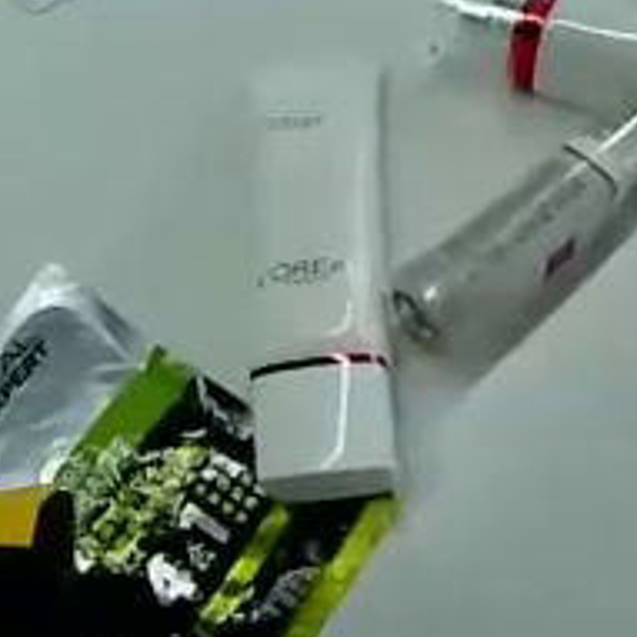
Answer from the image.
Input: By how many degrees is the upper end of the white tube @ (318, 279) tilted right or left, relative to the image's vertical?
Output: 1 degree left
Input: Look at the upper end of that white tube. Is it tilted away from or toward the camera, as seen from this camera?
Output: away
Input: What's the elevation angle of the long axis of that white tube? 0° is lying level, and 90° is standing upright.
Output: 7 degrees
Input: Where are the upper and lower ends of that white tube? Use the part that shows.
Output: (319, 61) and (328, 497)
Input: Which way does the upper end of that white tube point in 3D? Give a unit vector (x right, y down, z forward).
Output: (-0.02, -0.81, 0.58)
